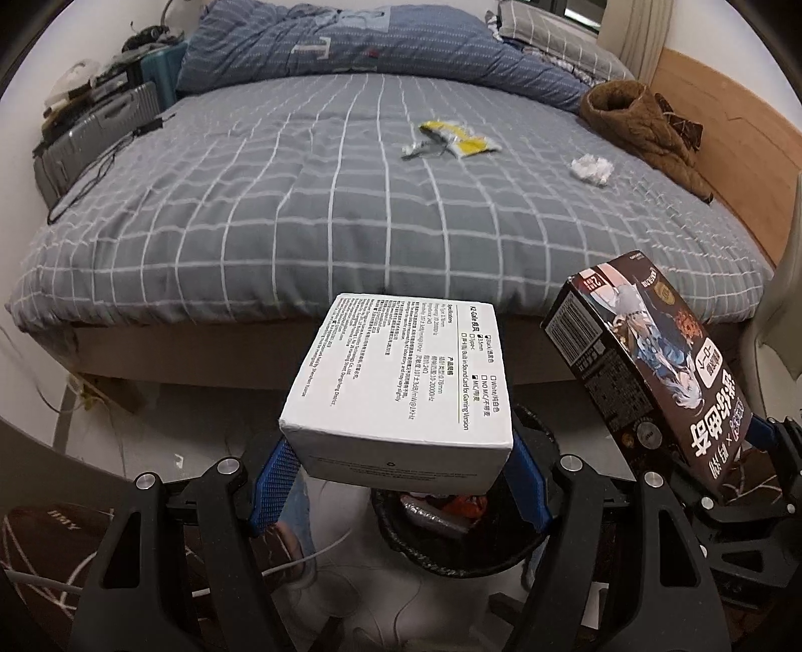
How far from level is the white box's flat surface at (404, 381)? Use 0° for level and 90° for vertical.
12 degrees
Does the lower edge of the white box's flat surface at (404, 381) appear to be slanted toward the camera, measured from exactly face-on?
yes
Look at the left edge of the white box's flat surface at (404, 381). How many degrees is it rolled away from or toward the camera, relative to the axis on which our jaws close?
0 degrees
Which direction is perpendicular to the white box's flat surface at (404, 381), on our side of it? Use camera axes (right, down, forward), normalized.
[0.02, -0.73, -0.68]
